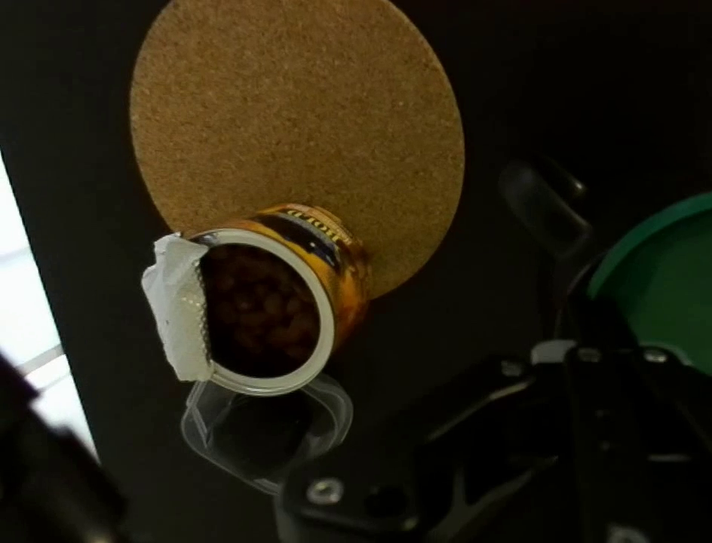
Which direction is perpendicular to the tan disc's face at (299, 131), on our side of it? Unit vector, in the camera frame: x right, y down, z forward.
[-0.33, 0.33, -0.88]

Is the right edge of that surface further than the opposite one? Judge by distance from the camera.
No

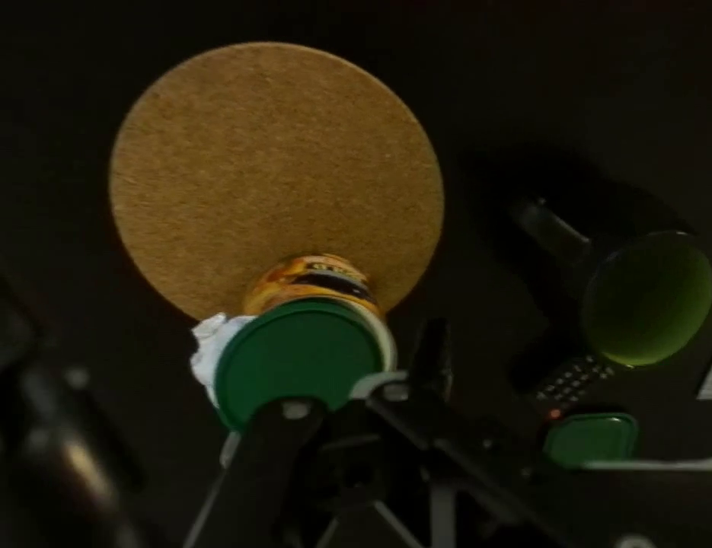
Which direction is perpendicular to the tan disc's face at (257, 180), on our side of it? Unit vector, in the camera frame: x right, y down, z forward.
[0.09, 0.41, -0.91]

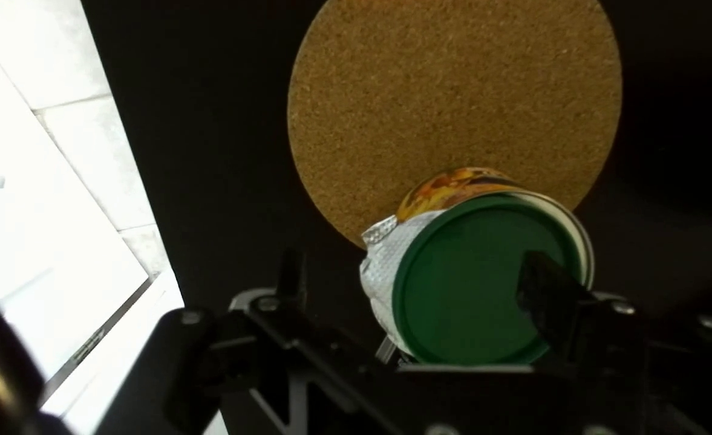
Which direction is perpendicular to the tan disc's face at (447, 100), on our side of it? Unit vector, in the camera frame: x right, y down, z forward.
[0.05, 0.29, -0.95]

